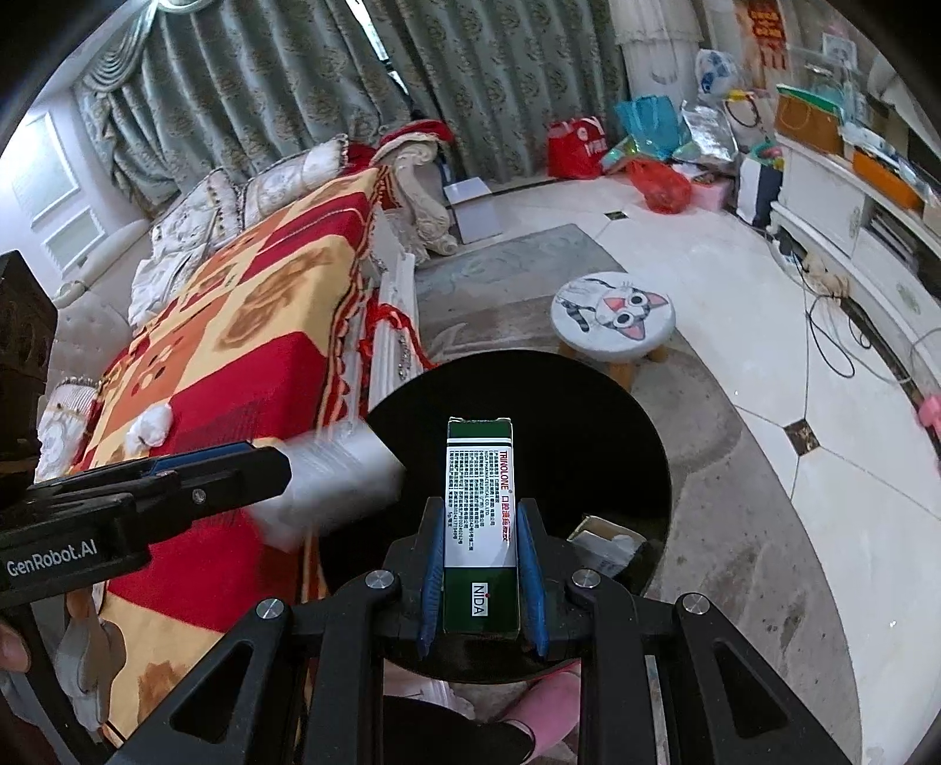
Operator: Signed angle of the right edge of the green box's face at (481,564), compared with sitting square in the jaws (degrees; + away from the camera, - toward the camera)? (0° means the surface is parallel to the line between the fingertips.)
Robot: 1
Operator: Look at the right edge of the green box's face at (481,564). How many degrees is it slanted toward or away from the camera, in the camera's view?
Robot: Away from the camera by 2°
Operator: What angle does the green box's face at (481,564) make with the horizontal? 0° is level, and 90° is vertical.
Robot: 18°
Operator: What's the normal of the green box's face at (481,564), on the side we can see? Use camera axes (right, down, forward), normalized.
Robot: (0.01, -0.55, -0.84)
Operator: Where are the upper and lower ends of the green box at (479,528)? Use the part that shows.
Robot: (481,418) and (477,637)
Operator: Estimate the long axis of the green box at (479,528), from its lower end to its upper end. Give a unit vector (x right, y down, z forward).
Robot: (0.03, -0.82, 0.58)
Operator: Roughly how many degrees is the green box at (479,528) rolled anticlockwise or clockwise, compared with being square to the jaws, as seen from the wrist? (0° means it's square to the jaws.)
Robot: Clockwise by 2°
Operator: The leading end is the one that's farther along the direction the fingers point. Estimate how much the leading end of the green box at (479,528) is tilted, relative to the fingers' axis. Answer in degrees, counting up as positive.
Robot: 46
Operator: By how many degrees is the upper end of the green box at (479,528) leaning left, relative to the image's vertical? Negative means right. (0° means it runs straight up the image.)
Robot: -1
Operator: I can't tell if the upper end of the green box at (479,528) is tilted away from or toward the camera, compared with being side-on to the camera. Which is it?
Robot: Away from the camera
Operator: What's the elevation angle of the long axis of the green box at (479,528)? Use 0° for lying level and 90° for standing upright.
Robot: 6°
